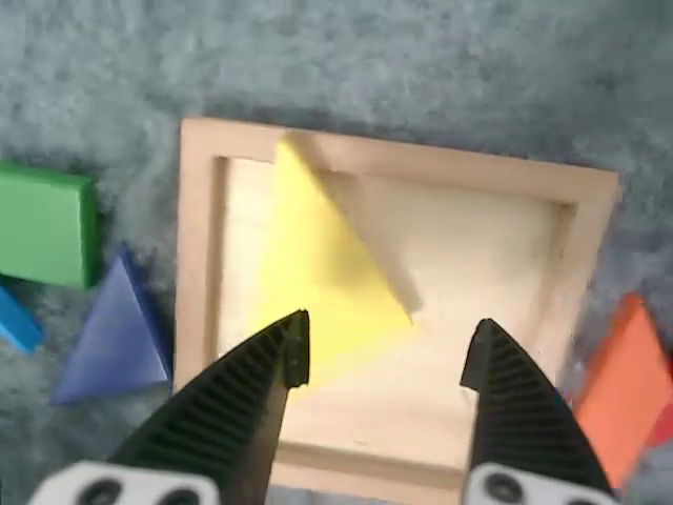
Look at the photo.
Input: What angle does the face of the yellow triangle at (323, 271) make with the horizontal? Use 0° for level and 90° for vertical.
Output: 4°
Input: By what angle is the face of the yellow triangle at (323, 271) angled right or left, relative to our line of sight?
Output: 8° left
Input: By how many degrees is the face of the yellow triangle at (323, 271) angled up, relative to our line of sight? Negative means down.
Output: -22
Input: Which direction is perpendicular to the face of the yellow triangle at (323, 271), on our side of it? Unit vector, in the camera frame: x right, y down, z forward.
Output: (-0.11, 0.33, -0.94)
